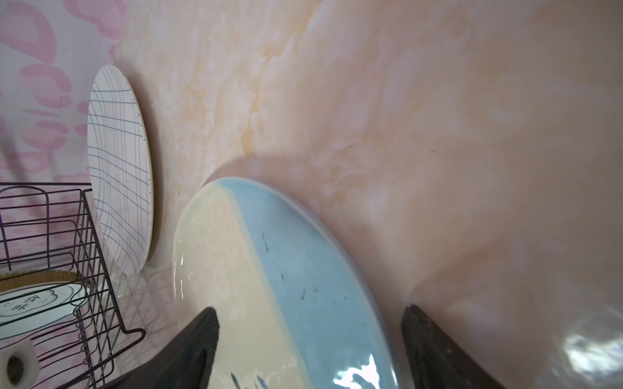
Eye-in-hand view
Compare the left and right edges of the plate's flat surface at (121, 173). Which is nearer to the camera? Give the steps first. Normal (right, down, forward): [-0.57, 0.10, -0.82]
Result: The right edge.
